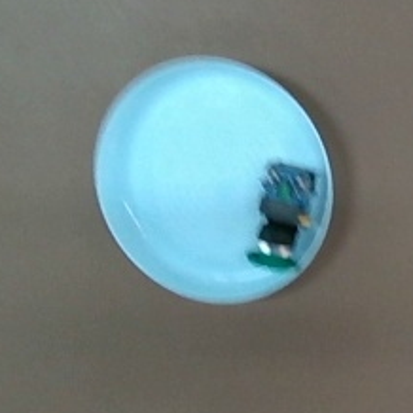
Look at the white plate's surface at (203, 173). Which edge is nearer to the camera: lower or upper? the upper edge
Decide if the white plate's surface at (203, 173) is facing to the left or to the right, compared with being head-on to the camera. to the left
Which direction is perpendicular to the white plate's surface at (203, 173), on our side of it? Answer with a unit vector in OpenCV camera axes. [-0.40, 0.19, -0.90]
